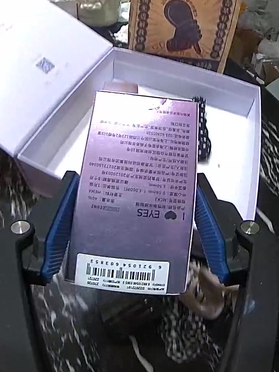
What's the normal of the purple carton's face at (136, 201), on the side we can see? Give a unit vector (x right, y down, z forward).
x=0.07, y=-0.16, z=-0.98
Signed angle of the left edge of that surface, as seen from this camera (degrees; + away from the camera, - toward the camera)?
-3
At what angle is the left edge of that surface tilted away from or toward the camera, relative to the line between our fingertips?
2° toward
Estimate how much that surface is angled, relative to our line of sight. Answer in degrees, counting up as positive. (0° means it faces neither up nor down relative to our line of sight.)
6
